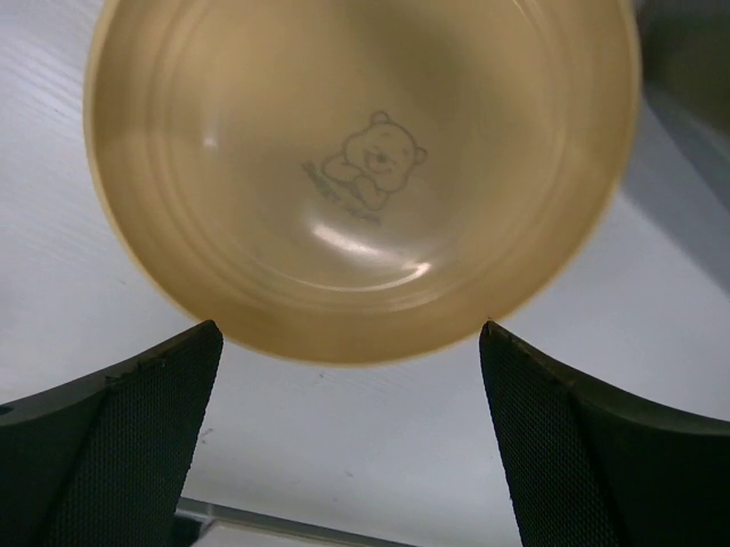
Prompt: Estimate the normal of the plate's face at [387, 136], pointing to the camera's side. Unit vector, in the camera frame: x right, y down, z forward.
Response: (0.10, 0.61, -0.78)

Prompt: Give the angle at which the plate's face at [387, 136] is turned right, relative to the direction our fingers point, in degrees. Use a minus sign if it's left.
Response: 7

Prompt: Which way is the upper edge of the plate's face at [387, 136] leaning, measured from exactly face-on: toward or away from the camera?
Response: Toward the camera.

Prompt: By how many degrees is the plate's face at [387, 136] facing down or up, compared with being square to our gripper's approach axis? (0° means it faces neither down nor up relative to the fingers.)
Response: Up by 12 degrees.

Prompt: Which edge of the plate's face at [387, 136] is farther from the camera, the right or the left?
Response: The right edge.

